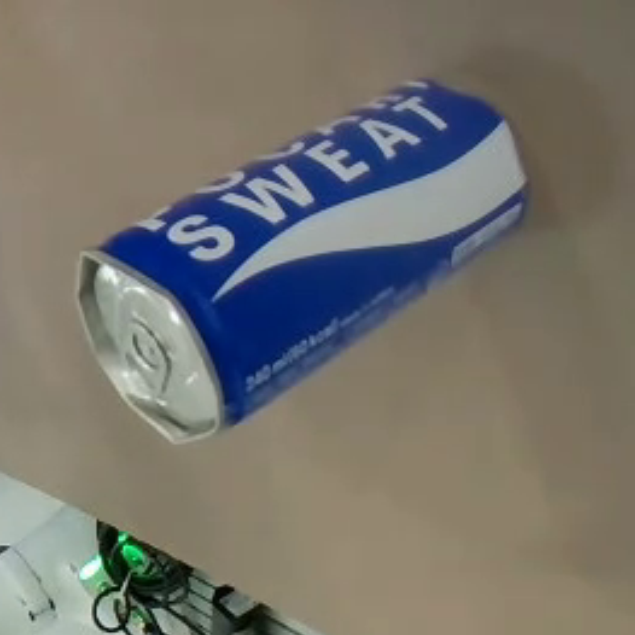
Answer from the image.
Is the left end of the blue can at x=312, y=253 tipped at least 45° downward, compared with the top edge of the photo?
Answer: no
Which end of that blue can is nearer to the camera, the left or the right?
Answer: the left end
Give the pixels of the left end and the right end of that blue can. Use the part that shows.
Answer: x=115, y=385 and x=507, y=125
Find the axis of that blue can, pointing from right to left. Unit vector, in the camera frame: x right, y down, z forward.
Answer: x=-0.67, y=0.48, z=-0.57
